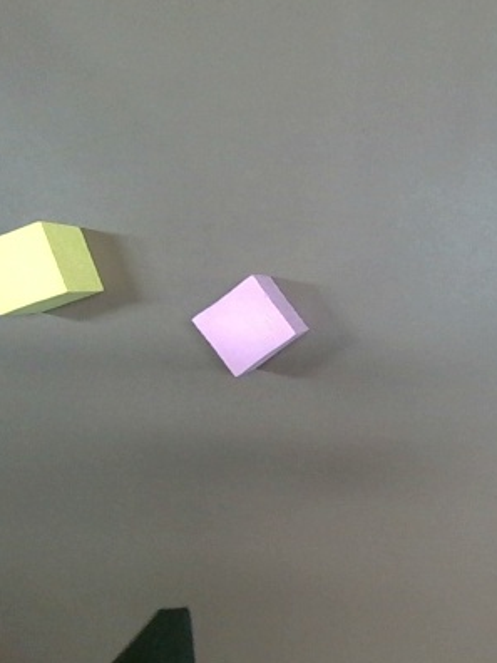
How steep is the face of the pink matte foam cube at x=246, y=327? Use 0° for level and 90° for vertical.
1 degree.
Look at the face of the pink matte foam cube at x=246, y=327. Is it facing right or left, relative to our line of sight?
Left.
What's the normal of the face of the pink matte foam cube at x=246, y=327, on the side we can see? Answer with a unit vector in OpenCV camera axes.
(-0.29, 0.06, -0.95)
